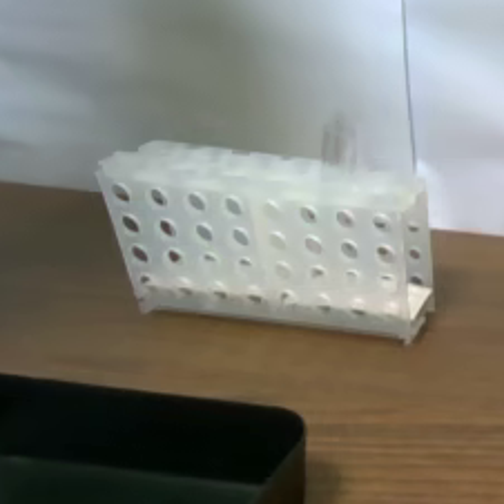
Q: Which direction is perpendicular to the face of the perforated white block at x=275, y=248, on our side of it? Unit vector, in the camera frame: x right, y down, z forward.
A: x=-0.48, y=0.39, z=-0.79
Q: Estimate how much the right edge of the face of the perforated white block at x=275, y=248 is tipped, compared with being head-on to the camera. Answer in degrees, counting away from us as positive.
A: -30
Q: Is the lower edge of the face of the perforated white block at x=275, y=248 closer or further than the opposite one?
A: further
